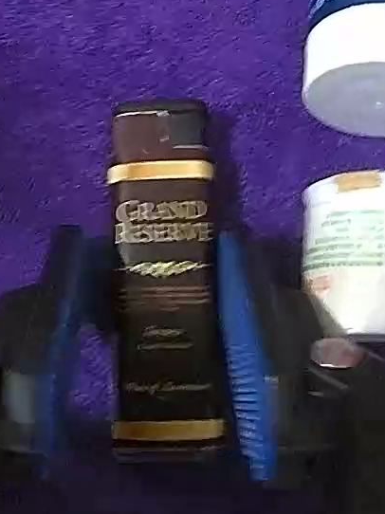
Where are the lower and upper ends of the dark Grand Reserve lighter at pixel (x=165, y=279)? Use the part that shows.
(x=172, y=456) and (x=157, y=100)
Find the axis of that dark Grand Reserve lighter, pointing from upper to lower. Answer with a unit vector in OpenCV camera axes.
[0.06, 0.98, -0.19]
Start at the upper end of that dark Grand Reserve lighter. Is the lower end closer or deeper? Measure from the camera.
closer
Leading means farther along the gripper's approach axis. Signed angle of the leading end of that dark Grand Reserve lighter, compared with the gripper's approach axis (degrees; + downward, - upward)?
-48
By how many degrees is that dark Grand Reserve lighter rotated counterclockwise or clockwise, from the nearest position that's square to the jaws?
3 deg CCW
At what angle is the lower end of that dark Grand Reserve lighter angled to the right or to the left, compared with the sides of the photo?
2 deg right
